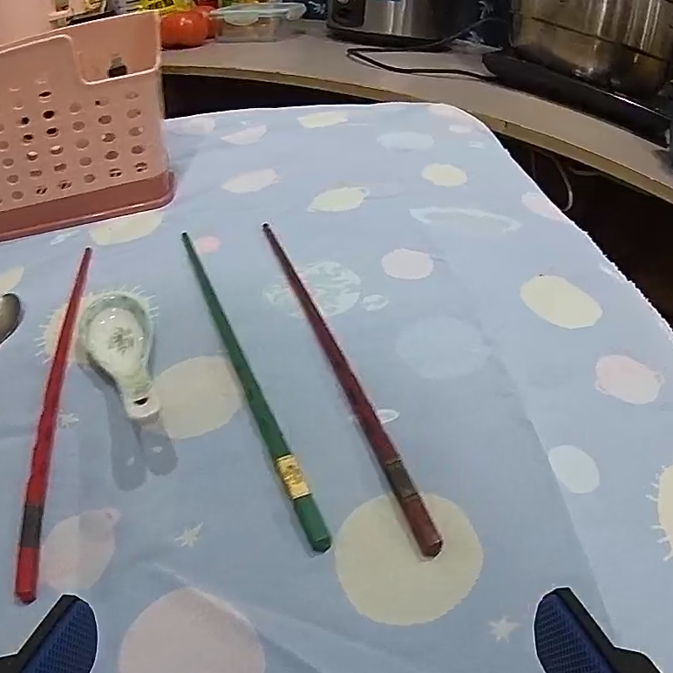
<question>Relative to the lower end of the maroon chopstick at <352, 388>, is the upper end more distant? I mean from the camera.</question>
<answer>Yes.</answer>
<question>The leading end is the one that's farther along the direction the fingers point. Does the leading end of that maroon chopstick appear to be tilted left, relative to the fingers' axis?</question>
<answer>Yes.</answer>
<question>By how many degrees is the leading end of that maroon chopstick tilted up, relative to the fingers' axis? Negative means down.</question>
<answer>37</answer>
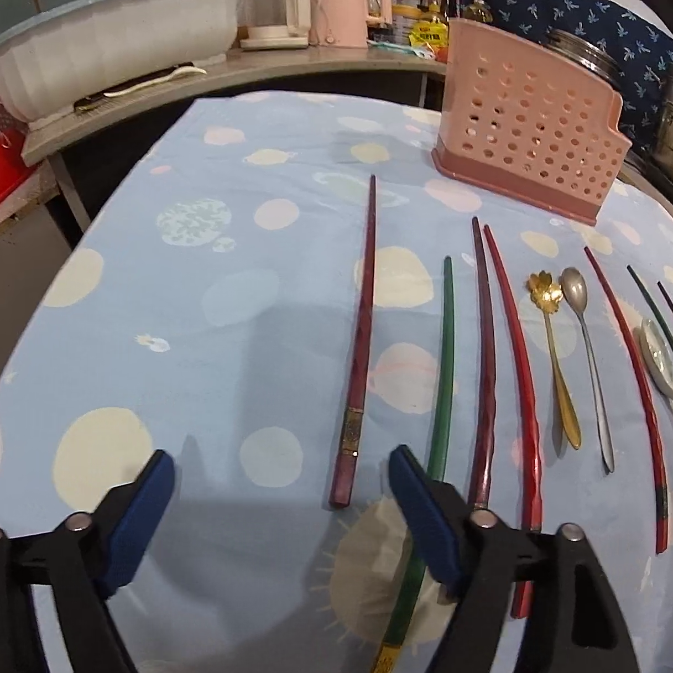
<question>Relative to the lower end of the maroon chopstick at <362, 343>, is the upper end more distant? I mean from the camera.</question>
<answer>Yes.</answer>
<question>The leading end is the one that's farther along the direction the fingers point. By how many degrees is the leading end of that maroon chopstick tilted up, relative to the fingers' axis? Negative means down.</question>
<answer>45</answer>
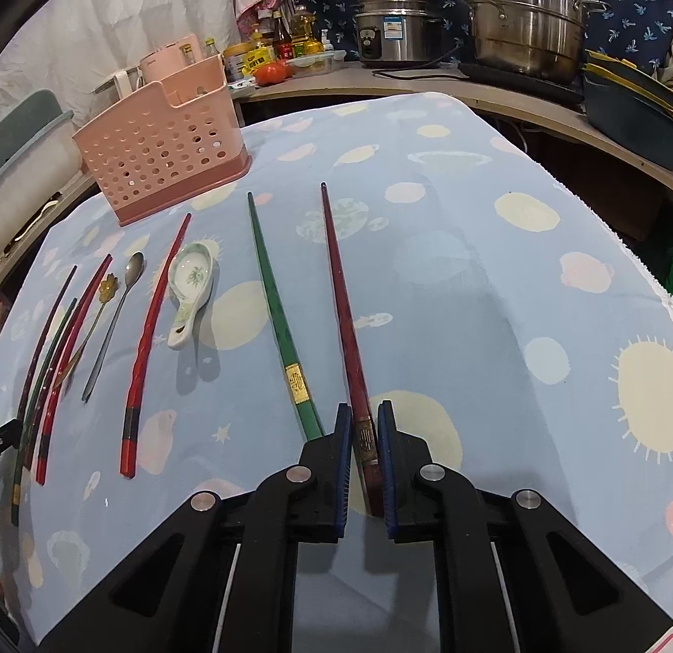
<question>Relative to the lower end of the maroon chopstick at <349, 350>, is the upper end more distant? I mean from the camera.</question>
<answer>Yes.</answer>
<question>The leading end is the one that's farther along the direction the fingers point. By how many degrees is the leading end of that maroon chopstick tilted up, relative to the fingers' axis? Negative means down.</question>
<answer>37</answer>
